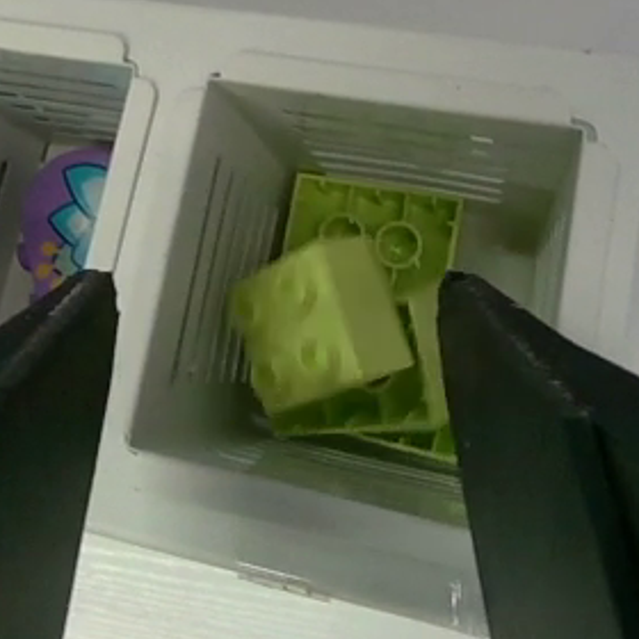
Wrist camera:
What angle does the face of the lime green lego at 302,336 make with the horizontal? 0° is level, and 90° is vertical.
19 degrees.
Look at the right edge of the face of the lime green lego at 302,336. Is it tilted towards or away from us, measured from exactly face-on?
Towards us.
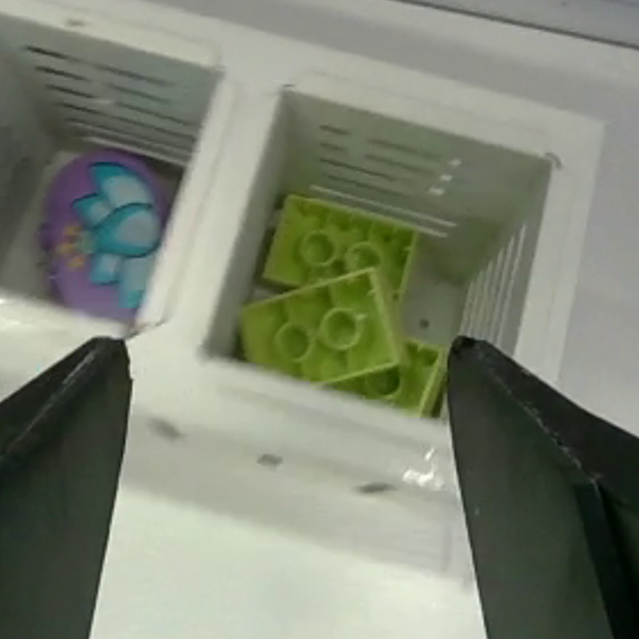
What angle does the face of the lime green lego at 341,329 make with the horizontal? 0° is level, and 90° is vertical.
19 degrees.
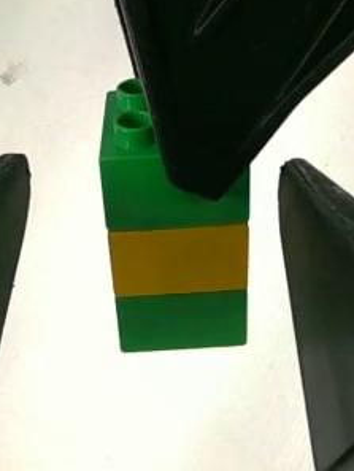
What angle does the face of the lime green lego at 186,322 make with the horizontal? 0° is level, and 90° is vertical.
39 degrees.
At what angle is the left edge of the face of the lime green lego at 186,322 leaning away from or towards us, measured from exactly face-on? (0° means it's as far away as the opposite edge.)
1 degree away from us.
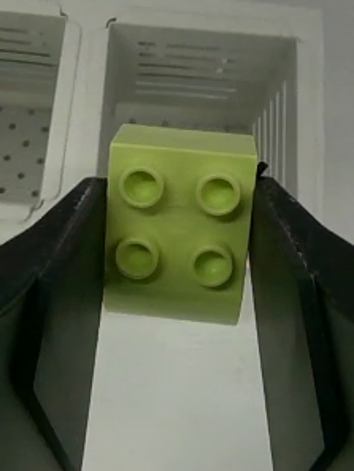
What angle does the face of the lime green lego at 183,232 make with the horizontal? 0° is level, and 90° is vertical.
27 degrees.
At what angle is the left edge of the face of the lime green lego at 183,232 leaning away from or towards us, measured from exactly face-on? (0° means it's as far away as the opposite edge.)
2 degrees away from us.
